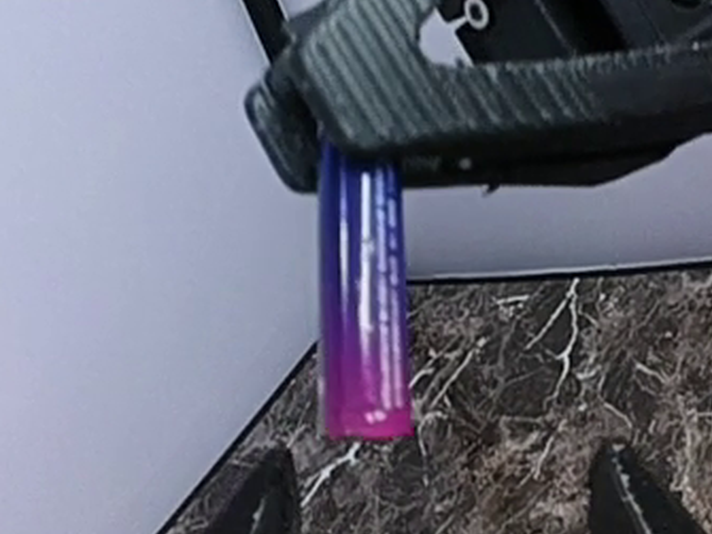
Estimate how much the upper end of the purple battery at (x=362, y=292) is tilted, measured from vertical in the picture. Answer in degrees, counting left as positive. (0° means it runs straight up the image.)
1
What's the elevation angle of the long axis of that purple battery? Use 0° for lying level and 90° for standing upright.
48°
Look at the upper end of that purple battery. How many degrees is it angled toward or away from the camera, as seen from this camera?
5° away from the camera
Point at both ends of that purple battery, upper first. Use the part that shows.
(x=360, y=144) and (x=366, y=440)
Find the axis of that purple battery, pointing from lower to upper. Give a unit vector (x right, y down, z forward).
x=-0.01, y=-0.99, z=0.12
